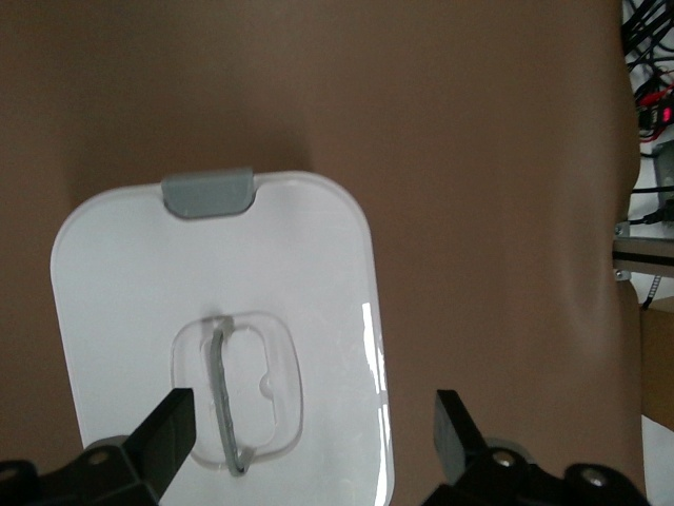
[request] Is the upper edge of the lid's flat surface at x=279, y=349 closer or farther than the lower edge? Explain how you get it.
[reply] Normal (right, down, forward): [0.18, 0.11, -0.98]
Result: closer
